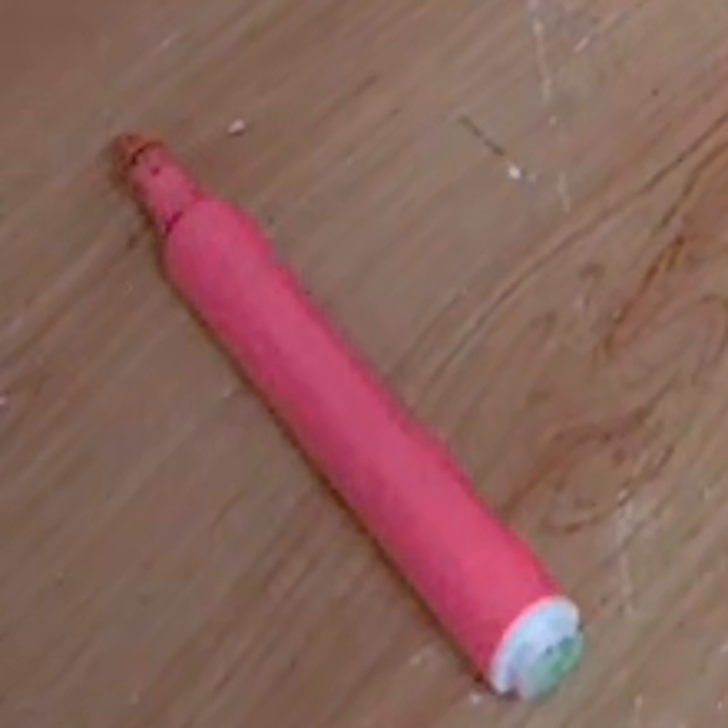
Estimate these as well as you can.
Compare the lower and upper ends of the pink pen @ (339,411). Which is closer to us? lower
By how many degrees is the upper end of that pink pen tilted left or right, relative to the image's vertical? 39° left
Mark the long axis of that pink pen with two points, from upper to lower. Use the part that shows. (122,141) and (556,681)
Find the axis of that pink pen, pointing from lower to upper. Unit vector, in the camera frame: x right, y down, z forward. x=-0.56, y=-0.64, z=0.53
